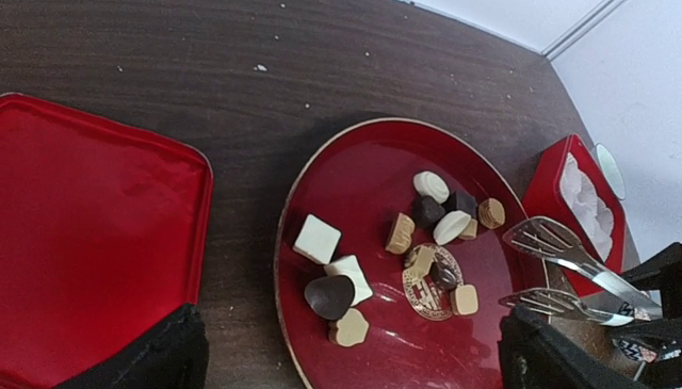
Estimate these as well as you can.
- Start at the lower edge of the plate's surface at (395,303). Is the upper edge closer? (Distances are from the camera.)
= no
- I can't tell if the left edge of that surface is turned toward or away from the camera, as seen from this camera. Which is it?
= toward the camera
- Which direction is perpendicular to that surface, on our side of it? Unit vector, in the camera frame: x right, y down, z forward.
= (0.47, -0.36, -0.81)
